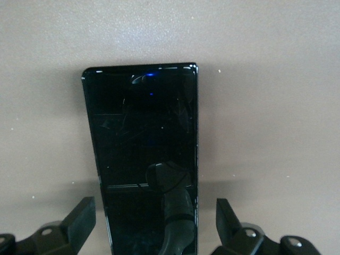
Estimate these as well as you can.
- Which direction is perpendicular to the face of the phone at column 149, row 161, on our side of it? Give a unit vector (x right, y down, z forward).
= (0.05, 0.30, -0.95)
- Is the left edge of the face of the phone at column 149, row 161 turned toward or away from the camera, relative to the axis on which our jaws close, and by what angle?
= toward the camera by 3°
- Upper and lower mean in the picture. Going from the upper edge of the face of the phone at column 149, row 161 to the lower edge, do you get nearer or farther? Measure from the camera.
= farther
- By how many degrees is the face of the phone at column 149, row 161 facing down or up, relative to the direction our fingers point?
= down by 11°
